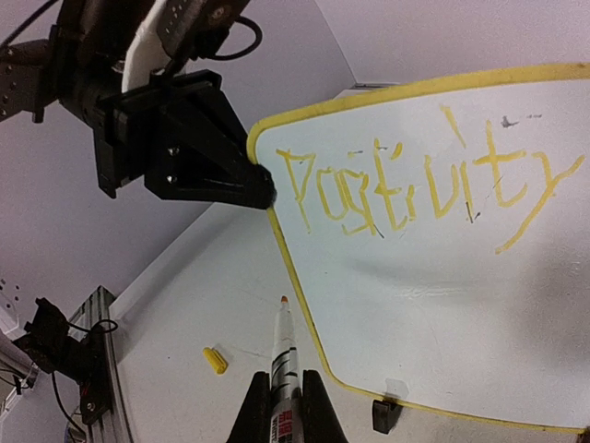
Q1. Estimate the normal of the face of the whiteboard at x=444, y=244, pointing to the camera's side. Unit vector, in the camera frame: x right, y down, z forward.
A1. [-0.54, 0.46, -0.70]

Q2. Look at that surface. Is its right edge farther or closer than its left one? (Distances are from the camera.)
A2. Closer

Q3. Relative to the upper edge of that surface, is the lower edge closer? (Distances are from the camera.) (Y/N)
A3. N

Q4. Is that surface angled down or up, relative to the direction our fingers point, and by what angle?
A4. 7 degrees down

